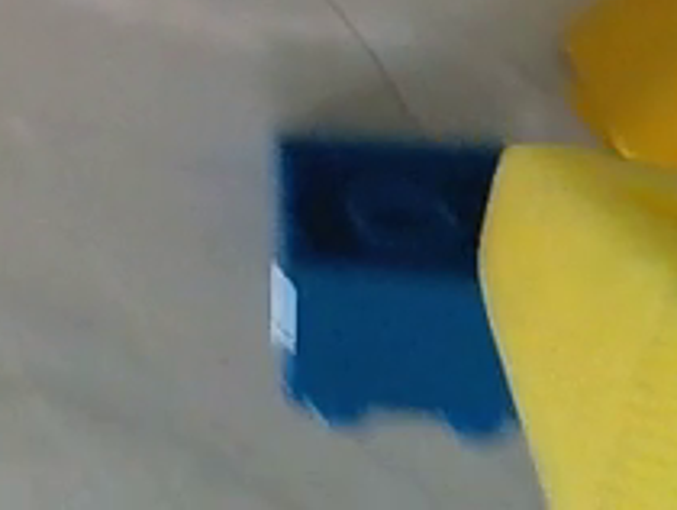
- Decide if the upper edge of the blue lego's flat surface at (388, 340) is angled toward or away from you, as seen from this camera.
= toward
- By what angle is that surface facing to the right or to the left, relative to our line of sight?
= right by 4 deg
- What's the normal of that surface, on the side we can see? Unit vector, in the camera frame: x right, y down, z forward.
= x=0.04, y=0.51, z=-0.86
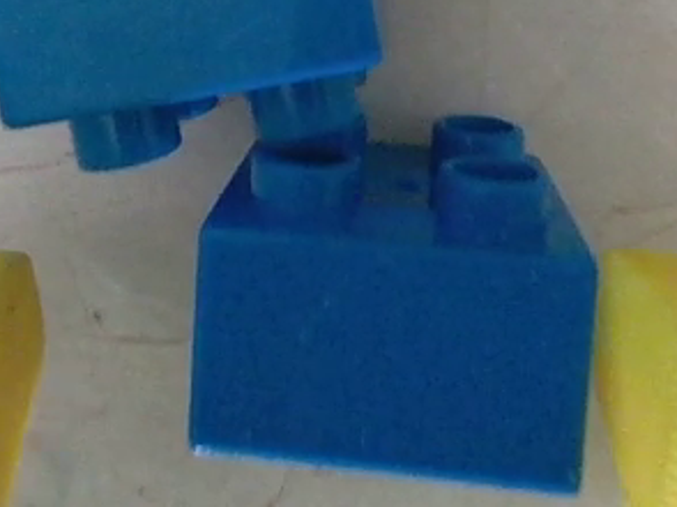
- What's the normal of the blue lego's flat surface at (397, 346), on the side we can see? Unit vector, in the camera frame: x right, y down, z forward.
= x=-0.07, y=0.33, z=-0.94
